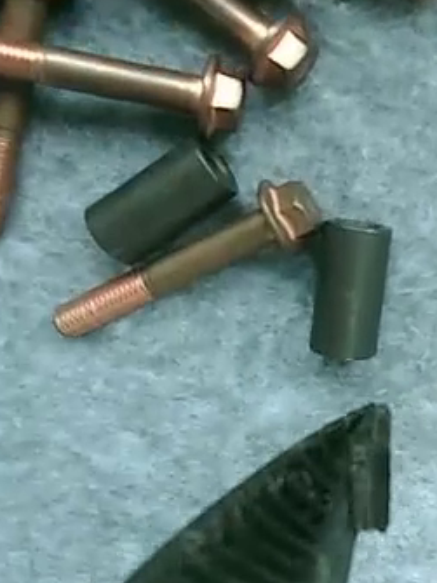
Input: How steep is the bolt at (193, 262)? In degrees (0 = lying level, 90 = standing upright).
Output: 6 deg.
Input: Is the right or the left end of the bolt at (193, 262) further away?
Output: Left.
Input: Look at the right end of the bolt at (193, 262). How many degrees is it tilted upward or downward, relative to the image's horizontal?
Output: Up by 26 deg.
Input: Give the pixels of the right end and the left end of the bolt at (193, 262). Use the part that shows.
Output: (315, 203) and (57, 329)
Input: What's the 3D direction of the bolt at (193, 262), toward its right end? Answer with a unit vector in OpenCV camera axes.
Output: [0.82, -0.41, -0.40]
